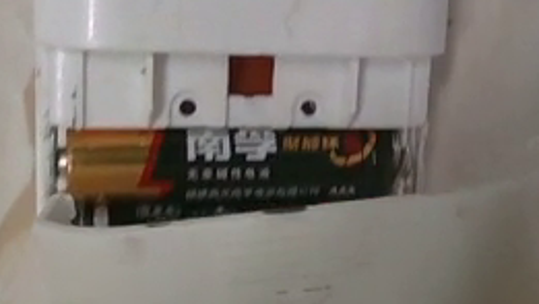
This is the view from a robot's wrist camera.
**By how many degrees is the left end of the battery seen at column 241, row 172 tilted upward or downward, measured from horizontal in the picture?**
Down by 3 degrees

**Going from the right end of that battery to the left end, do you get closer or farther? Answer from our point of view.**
Closer

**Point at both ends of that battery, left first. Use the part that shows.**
column 65, row 180 and column 411, row 163

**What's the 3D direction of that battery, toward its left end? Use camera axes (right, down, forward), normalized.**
[-0.98, 0.04, -0.17]

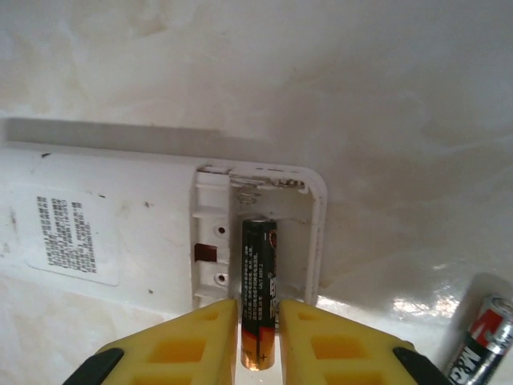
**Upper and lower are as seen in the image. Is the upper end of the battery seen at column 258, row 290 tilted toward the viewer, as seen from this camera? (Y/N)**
Y

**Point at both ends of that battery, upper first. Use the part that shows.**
column 259, row 219 and column 257, row 370

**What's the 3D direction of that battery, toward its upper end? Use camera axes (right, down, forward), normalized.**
[0.01, -0.99, -0.15]

